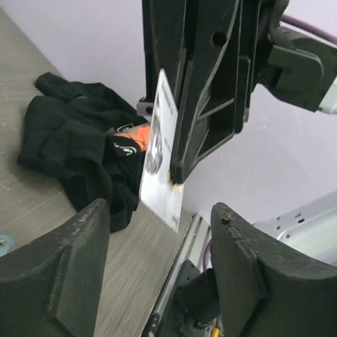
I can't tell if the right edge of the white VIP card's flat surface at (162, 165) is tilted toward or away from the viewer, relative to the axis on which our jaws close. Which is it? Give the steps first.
Normal (right, down, forward): [0.95, 0.05, -0.31]
Line between the fingertips: [1.00, 0.00, 0.01]
Result: away
